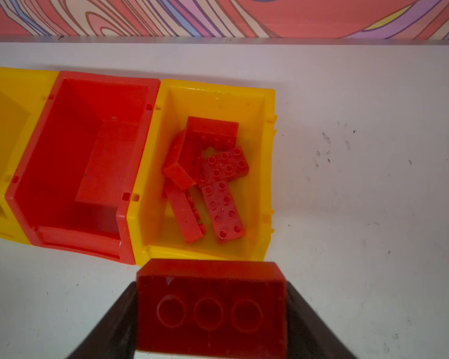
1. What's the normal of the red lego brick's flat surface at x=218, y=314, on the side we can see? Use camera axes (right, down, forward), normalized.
(0.01, -0.12, -0.99)
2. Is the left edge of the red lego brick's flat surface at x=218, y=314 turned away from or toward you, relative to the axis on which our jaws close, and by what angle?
Away from me by 5 degrees
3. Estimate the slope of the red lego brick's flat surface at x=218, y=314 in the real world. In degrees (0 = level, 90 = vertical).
11 degrees
